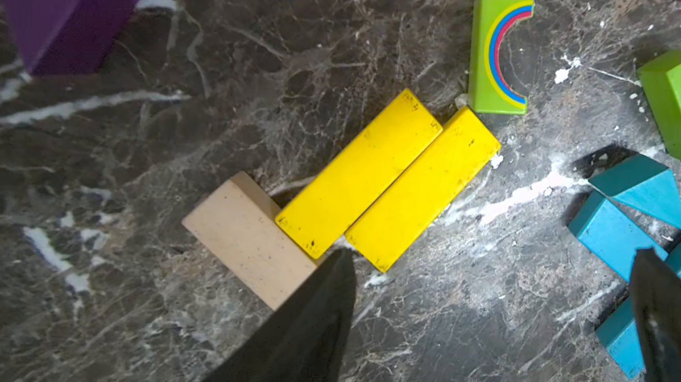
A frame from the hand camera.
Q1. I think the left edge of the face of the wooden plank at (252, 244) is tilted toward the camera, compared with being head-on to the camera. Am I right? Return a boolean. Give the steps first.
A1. Normal (right, down, forward): x=-0.20, y=0.33, z=-0.92
Result: False

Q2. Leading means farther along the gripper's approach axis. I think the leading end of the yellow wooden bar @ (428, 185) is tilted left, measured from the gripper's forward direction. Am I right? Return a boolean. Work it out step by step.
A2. Ends: upper (484, 123); lower (364, 258)
Axis, lower to upper (right, down, forward): x=0.63, y=-0.67, z=-0.38
Fingers: x=0.31, y=-0.69, z=0.66
Result: False

